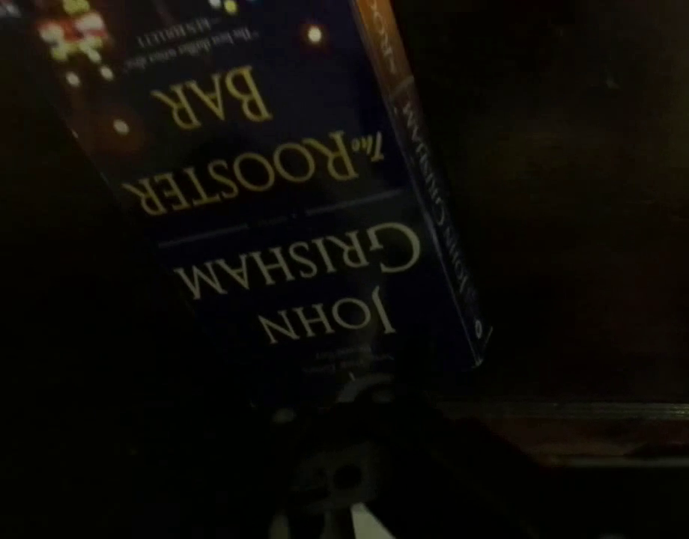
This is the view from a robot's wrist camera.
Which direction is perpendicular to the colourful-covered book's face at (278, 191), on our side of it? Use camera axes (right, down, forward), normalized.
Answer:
(-0.24, 0.53, -0.82)
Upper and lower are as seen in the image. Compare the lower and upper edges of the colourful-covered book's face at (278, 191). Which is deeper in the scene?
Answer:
the lower edge
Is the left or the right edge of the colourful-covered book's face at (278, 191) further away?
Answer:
the left edge
